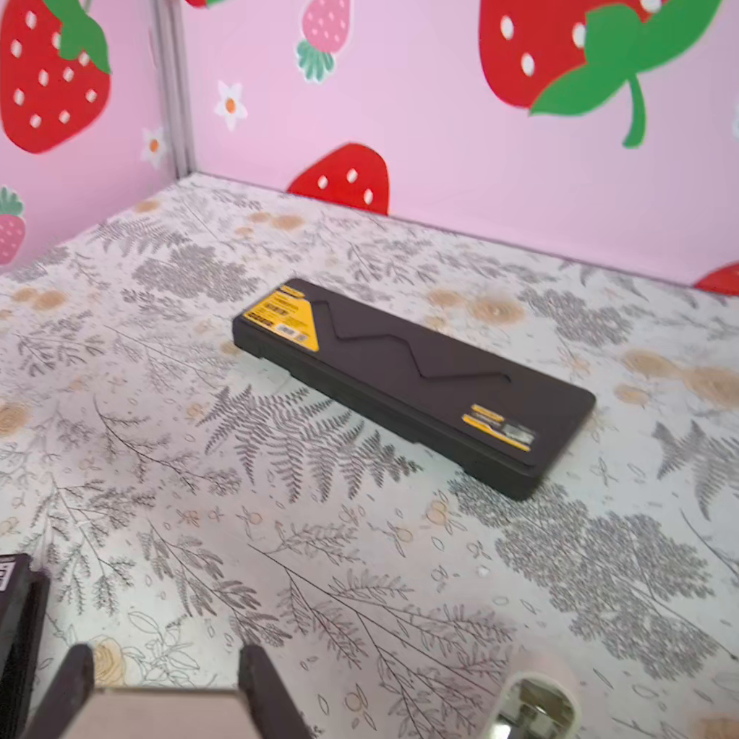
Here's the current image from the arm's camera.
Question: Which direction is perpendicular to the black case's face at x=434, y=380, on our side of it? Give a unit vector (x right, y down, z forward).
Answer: x=0.10, y=-0.77, z=-0.63

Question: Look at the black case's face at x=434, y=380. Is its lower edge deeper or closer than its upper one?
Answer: closer

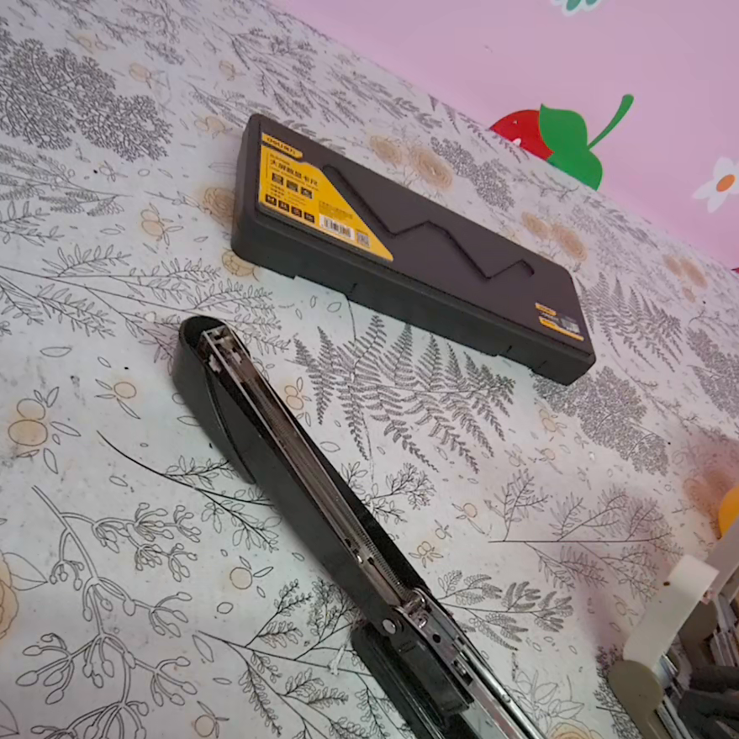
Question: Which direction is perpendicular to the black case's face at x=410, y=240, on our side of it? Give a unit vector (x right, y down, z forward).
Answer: x=0.47, y=-0.61, z=-0.64

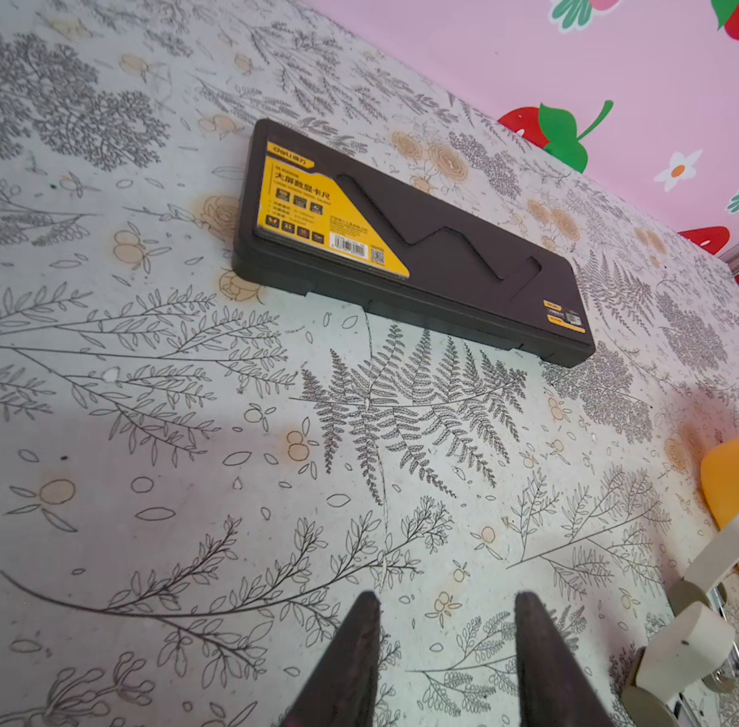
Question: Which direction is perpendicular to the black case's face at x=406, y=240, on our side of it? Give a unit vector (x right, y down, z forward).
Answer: x=0.38, y=-0.45, z=-0.80

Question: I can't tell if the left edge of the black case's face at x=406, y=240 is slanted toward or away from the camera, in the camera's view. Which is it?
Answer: toward

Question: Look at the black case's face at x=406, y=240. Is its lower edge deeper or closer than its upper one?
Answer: closer

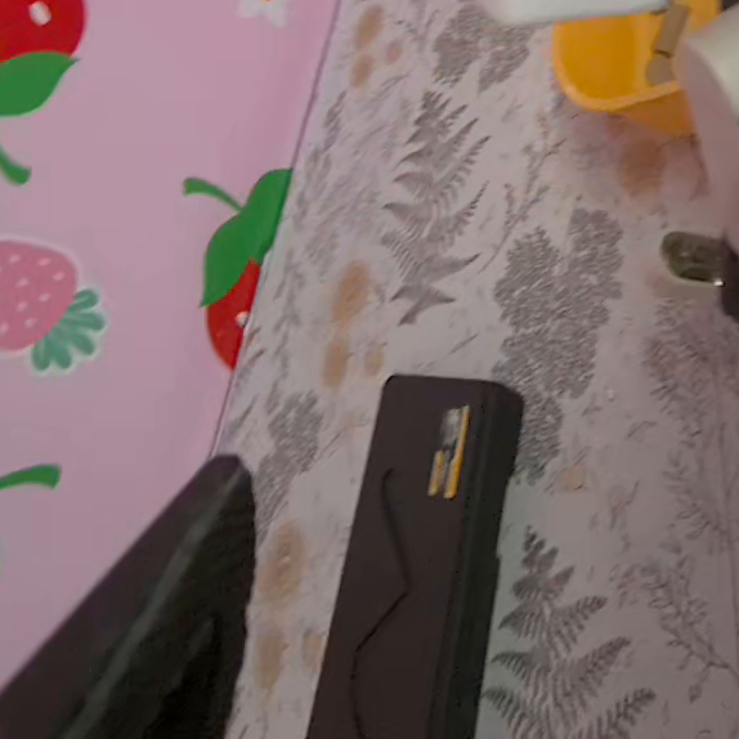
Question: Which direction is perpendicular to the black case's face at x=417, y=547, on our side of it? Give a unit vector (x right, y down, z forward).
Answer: x=-0.77, y=-0.21, z=-0.60

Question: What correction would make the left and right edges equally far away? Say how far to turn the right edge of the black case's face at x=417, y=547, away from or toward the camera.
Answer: turn it 48 degrees away from the camera

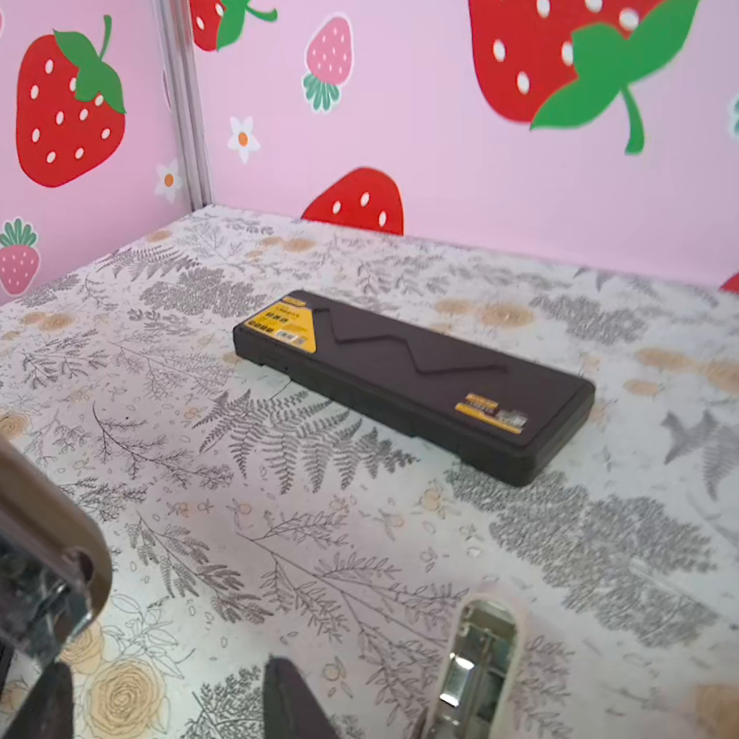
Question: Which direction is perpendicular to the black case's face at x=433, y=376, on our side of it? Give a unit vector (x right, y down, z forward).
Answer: x=0.00, y=-0.83, z=-0.55

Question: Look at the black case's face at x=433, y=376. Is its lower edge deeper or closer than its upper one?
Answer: closer

